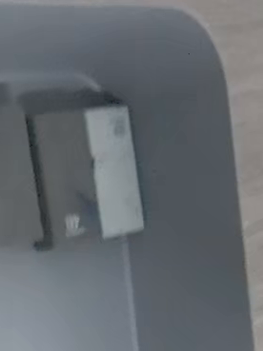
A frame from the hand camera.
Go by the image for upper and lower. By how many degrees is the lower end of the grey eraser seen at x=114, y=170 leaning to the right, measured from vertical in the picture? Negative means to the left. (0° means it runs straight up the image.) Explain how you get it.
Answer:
Ends: lower x=125, y=236; upper x=103, y=104
Result: 10
